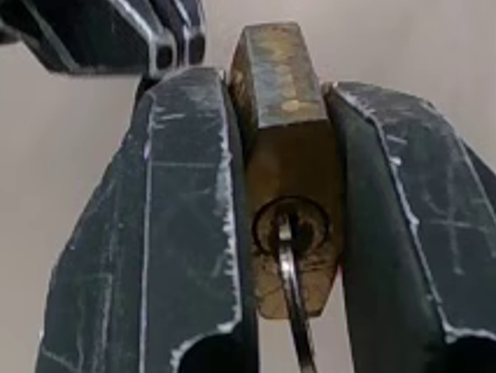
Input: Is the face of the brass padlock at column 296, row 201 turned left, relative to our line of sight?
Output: No
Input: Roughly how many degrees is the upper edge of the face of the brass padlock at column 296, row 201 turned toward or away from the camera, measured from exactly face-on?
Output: 27 degrees toward
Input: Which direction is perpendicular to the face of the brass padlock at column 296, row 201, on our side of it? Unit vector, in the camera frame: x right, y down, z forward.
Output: x=0.19, y=0.42, z=-0.88
